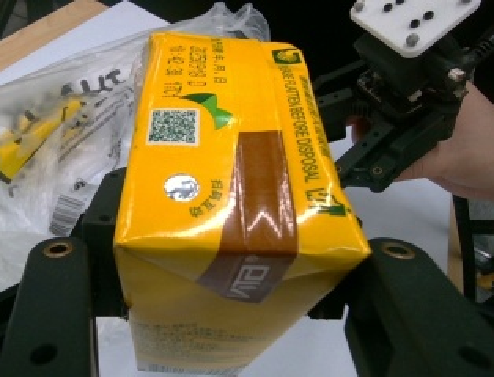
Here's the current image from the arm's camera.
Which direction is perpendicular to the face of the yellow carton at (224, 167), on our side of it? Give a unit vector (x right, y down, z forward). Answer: [0.23, -0.57, -0.79]
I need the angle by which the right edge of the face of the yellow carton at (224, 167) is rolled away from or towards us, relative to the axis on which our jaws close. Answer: 3° away from us
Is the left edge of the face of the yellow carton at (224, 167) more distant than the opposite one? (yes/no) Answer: No
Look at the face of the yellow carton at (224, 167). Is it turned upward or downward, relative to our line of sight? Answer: Upward
